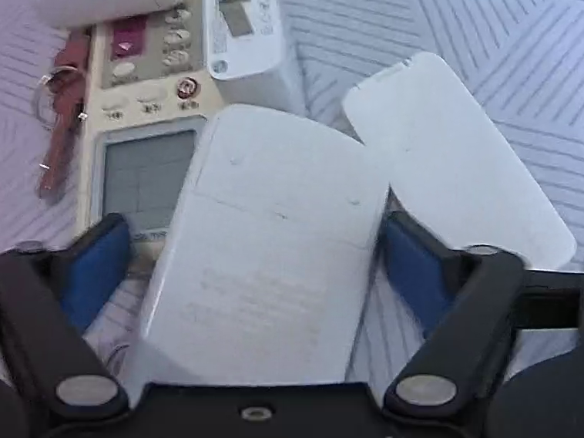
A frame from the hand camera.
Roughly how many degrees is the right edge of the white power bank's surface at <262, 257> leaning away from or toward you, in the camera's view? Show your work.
Normal (right, down, forward): [0.18, -0.23, -0.96]
Result: away from me by 7°
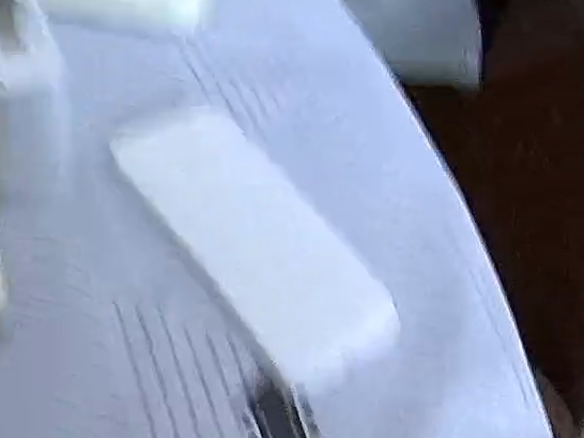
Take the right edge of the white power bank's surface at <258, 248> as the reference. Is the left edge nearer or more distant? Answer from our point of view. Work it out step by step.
Normal (right, down, forward): [0.16, -0.64, -0.75]
Result: nearer
